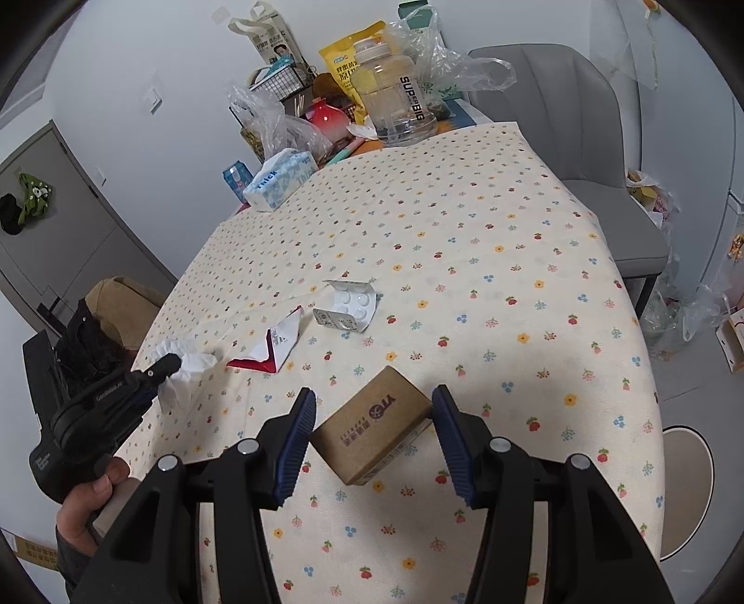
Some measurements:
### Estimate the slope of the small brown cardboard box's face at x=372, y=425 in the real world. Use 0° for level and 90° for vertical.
9°.

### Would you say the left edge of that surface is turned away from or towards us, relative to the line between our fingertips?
Away from us.

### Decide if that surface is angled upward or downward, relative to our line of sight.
Upward.

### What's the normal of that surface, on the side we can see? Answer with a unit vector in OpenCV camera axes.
x=-0.23, y=-0.64, z=-0.73

